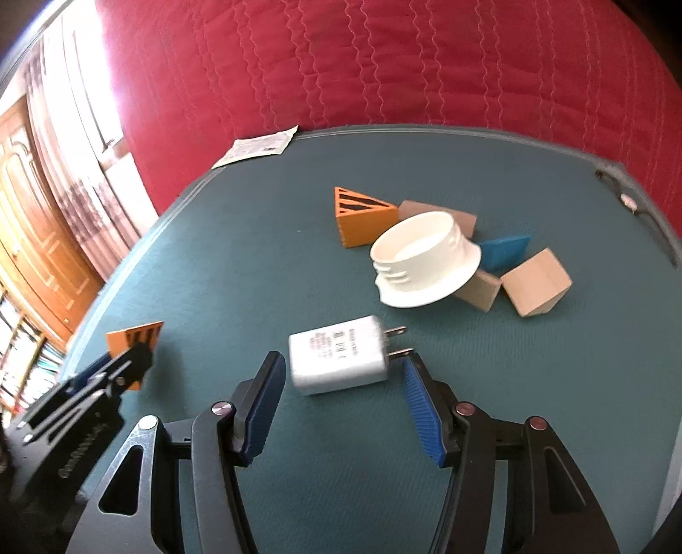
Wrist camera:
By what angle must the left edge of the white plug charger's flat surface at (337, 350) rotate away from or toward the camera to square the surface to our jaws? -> Turn it 14 degrees toward the camera
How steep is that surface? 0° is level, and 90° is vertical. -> 3 degrees
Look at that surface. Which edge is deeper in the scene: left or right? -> The left edge
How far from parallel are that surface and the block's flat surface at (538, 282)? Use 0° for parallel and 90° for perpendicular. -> 26 degrees
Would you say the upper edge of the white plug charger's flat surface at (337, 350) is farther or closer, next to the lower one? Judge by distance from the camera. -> Farther
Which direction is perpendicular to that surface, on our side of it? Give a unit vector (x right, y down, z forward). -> (-0.23, -0.62, -0.75)
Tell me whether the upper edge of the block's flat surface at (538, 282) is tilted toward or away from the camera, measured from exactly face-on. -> Away from the camera
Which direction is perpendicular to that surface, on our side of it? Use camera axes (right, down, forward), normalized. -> (-0.62, -0.41, -0.67)
